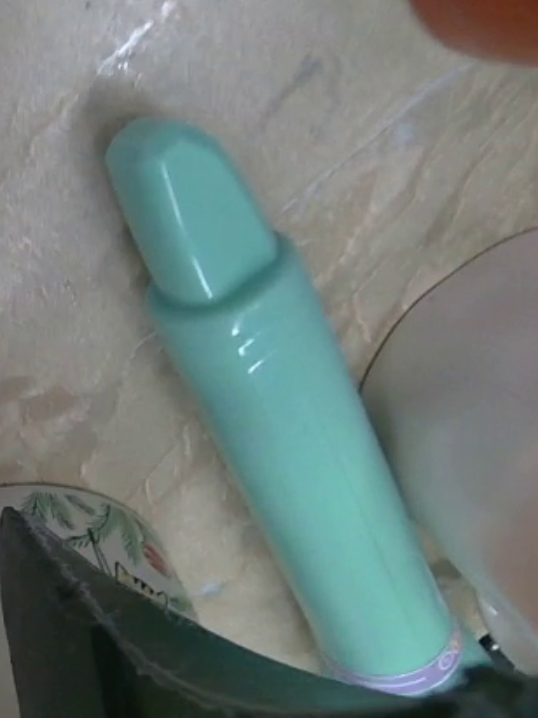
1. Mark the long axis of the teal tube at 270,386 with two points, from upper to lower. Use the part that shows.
140,118 and 417,694
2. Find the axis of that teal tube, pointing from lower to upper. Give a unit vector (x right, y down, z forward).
(-0.32, -0.74, -0.59)
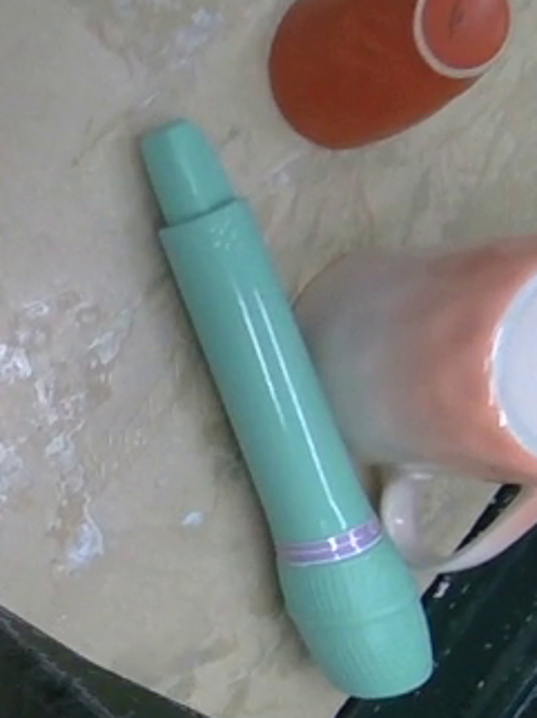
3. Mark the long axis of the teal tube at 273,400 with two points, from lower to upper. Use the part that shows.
385,697 and 167,124
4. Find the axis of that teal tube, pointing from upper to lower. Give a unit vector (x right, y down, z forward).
(0.33, 0.93, 0.19)
